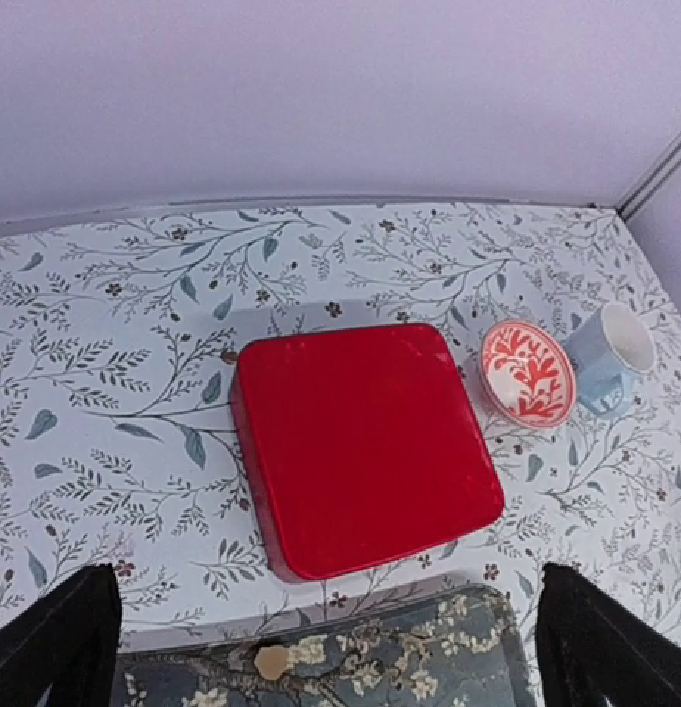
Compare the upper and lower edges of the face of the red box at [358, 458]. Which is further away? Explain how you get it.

Normal (right, down, forward): (0.29, -0.46, -0.84)
Result: Upper.

